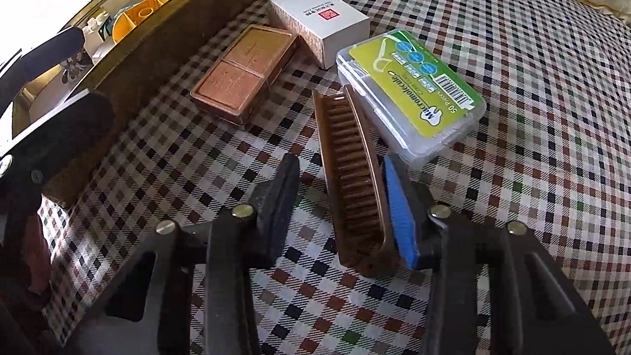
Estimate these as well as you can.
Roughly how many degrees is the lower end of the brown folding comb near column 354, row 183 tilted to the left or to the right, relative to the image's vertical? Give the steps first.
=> Ends: lower column 373, row 277; upper column 334, row 87
Result: 12 deg right
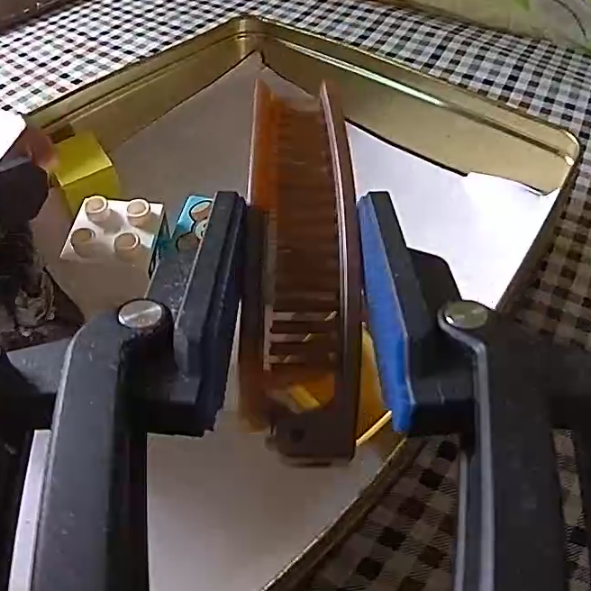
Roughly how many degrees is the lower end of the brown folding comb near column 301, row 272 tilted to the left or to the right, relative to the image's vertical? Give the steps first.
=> Ends: lower column 301, row 463; upper column 300, row 79
Result: 0 deg
